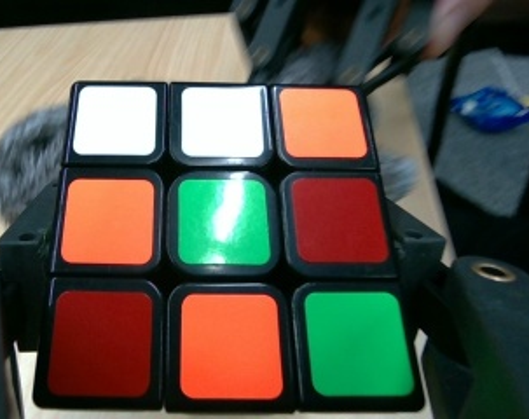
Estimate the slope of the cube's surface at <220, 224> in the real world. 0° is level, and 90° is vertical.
21°

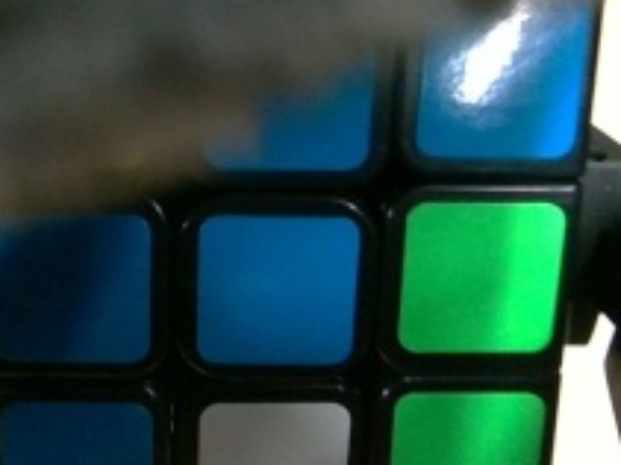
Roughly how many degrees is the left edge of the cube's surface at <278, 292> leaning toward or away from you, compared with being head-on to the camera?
toward by 7°

